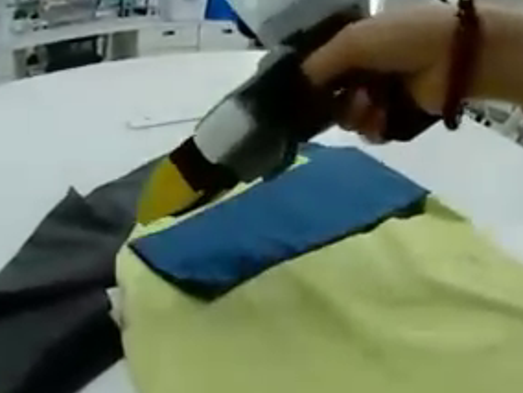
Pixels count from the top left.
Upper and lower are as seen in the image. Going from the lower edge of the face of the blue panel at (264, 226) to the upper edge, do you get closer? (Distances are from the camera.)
no
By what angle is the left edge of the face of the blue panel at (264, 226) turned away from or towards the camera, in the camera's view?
towards the camera by 8°
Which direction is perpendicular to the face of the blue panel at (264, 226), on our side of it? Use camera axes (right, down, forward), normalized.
[0.07, -0.87, -0.49]
